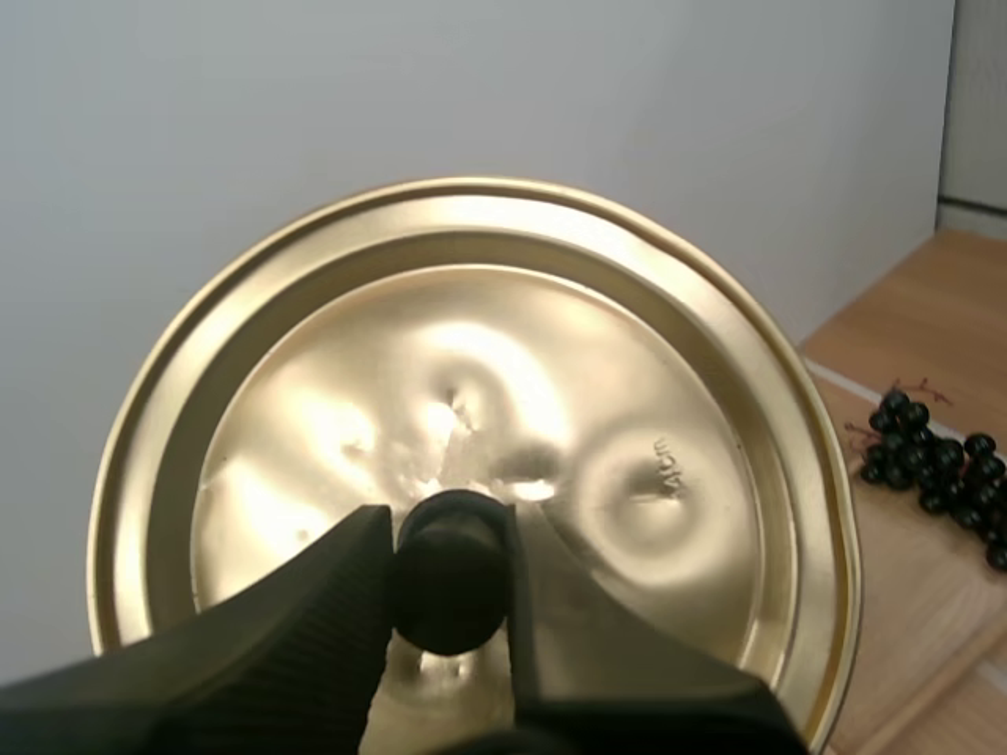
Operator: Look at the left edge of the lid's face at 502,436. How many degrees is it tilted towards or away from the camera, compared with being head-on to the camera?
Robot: 7° away from the camera
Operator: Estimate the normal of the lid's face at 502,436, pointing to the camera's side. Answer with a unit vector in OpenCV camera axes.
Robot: x=-0.12, y=-0.10, z=-0.99
